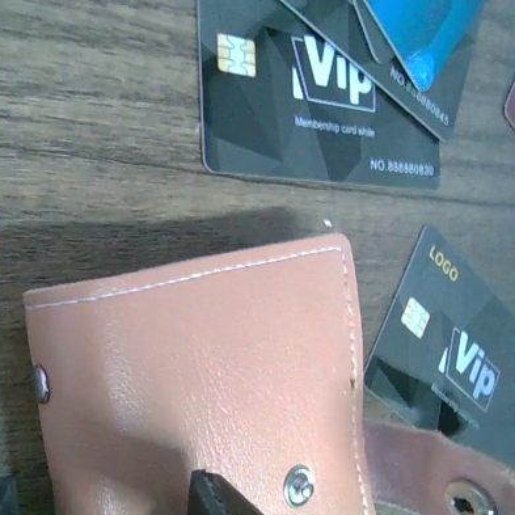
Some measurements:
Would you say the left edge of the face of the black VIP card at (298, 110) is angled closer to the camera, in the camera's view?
yes
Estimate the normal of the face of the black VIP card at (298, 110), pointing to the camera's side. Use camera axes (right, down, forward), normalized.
(0.66, -0.06, -0.75)
